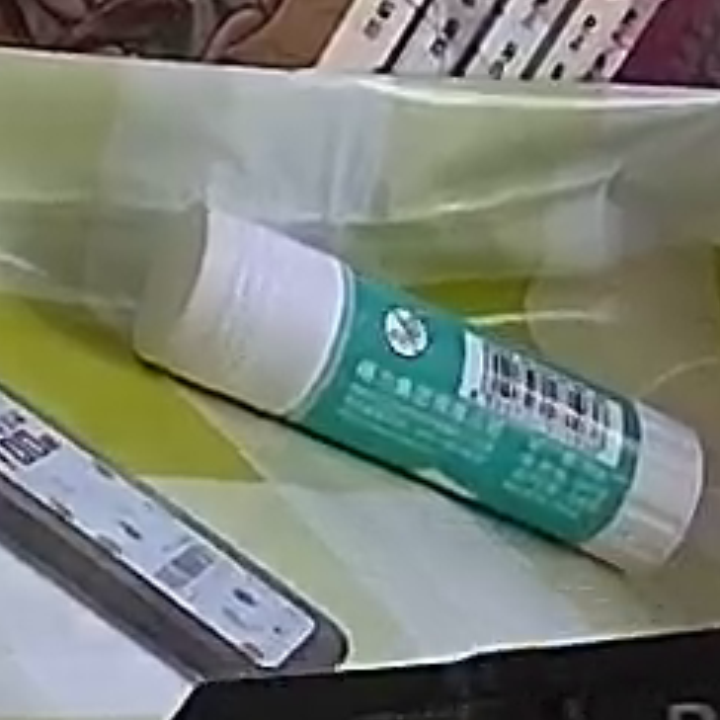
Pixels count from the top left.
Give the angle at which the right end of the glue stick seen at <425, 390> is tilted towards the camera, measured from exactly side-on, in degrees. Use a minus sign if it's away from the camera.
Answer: -25
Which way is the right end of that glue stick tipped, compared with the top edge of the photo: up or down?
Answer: Down.
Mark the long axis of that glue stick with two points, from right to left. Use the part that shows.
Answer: <694, 519> and <151, 265>
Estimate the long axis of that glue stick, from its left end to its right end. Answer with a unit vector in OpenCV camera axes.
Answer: [0.85, 0.37, 0.38]
